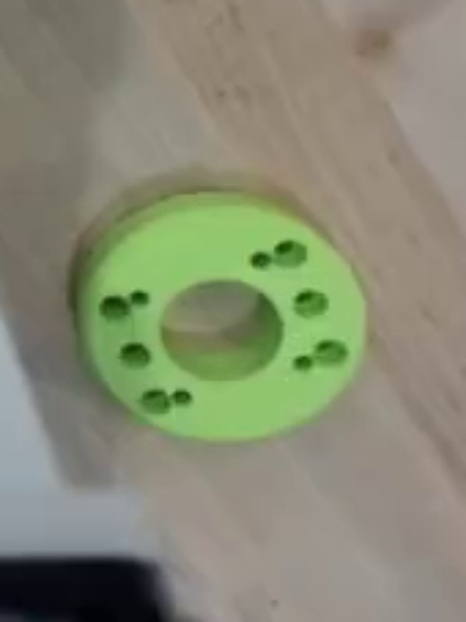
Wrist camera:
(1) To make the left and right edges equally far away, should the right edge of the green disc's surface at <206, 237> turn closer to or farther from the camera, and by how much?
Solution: turn it 13 degrees closer to the camera
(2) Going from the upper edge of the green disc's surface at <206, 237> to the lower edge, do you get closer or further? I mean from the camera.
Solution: further
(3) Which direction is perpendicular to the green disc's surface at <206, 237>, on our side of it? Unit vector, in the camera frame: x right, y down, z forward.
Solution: [0.21, 0.46, -0.86]
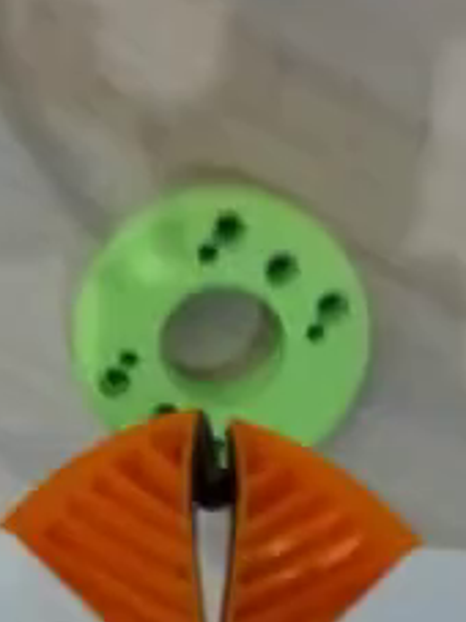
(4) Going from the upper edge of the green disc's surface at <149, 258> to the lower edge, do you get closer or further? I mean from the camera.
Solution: further
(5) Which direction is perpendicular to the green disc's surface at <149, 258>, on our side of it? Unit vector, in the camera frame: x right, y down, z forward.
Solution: [0.06, 0.36, -0.93]
